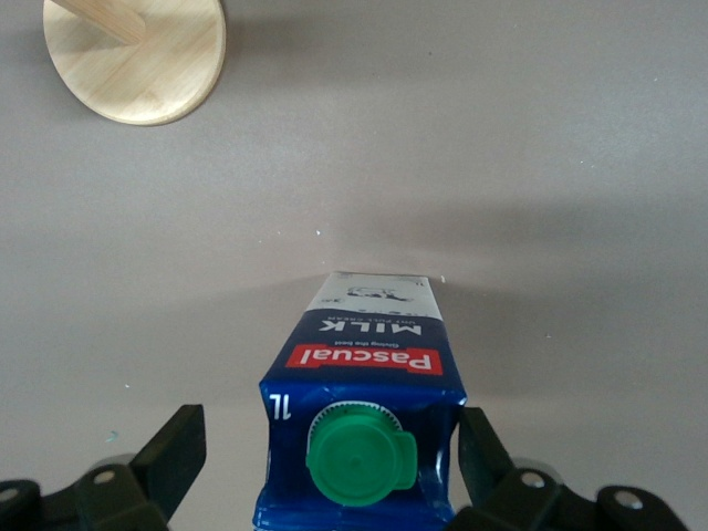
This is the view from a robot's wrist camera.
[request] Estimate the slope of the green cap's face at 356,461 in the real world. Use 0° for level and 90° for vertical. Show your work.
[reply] Normal (right, down, forward): [-0.08, 0.02, -1.00]
Up: [-0.05, 0.18, -0.98]
Result: 10 degrees
